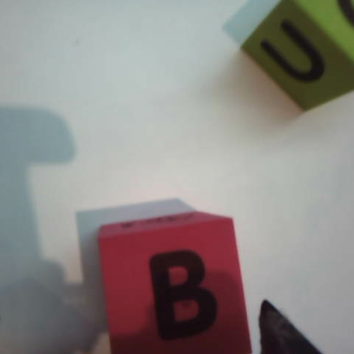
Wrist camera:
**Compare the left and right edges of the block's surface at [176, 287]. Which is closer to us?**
The left edge

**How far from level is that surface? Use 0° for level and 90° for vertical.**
1°

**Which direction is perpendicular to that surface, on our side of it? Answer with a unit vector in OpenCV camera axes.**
[0.19, -0.08, -0.98]

